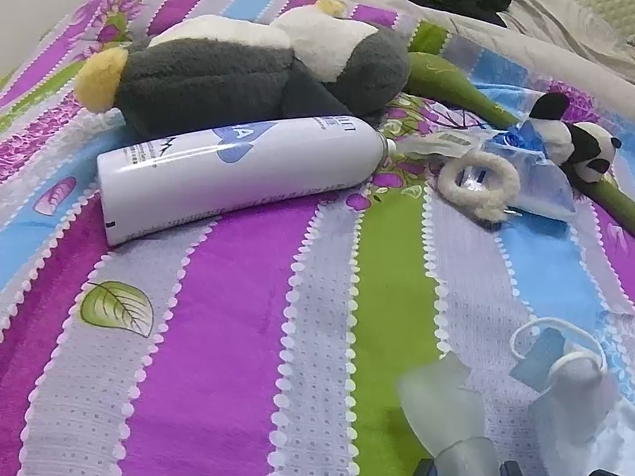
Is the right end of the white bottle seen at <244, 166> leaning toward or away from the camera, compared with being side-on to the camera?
Away from the camera.
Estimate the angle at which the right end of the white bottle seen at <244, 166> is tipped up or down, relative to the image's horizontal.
12° up.
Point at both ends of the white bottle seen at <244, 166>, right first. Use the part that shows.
<394, 143> and <101, 208>
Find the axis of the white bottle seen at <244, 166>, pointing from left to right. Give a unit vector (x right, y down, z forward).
x=0.85, y=-0.22, z=0.47
